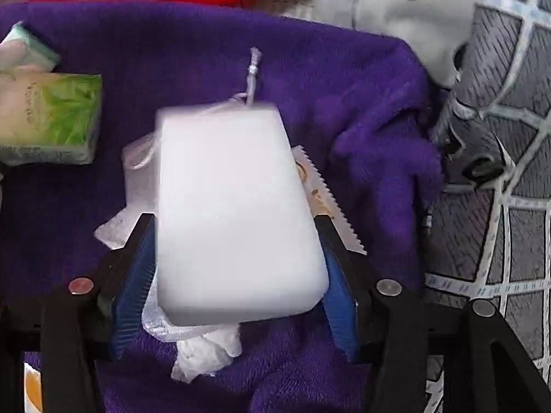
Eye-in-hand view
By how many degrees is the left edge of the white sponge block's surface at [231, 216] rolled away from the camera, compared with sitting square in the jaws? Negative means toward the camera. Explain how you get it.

Normal (right, down, forward): [-0.01, -0.49, -0.87]
Line between the fingertips: [0.99, -0.01, 0.12]
Result: 7

